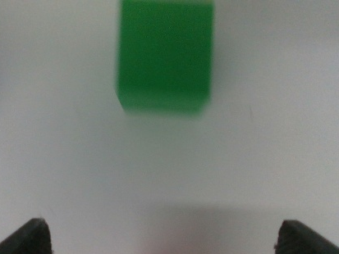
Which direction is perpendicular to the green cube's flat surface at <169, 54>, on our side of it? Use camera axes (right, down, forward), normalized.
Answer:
(0.03, -0.04, -1.00)
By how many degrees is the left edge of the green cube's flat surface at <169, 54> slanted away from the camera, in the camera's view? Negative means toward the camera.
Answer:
-2
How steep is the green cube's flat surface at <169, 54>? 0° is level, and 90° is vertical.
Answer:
4 degrees
